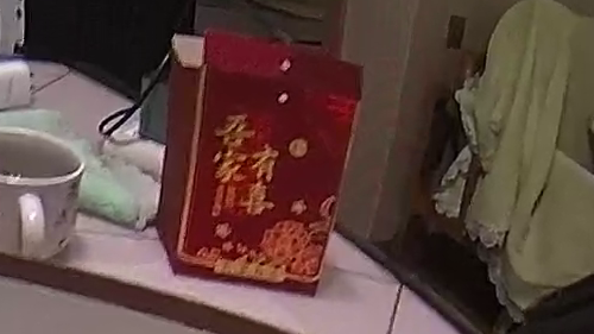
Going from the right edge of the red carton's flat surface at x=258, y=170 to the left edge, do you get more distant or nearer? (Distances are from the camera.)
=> nearer
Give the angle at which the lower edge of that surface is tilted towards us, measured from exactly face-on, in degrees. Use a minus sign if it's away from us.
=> -24
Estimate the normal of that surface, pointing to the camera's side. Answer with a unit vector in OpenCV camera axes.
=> [0.28, 0.40, -0.88]
